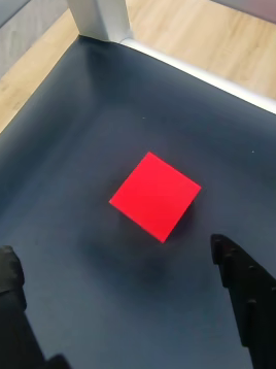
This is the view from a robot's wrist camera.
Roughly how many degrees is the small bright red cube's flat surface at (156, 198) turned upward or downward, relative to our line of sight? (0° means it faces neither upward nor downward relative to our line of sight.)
10° up.
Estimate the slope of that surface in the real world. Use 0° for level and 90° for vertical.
2°.
